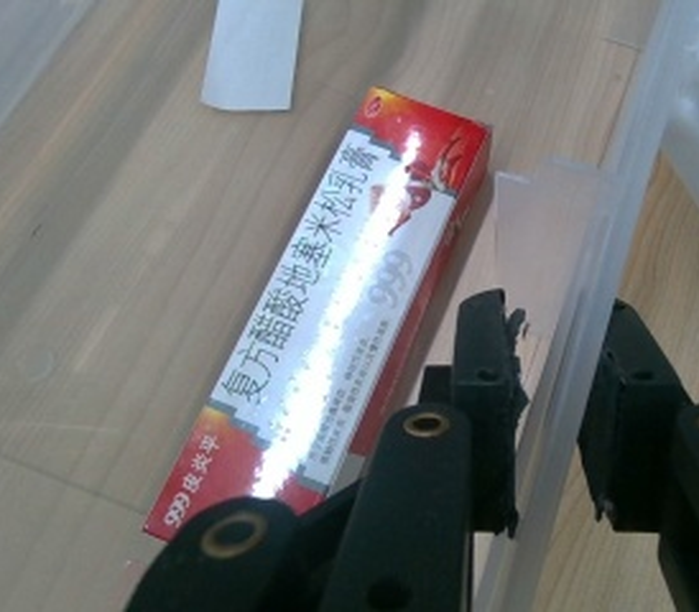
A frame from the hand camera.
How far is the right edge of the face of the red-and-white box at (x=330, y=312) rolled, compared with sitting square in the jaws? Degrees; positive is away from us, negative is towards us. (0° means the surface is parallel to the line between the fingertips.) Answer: 2
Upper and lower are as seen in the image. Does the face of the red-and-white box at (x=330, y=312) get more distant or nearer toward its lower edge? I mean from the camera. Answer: Nearer
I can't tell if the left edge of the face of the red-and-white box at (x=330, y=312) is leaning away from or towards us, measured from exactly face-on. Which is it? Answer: Away
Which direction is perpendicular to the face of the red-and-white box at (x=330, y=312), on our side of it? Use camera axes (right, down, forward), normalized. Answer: [-0.19, -0.26, -0.95]
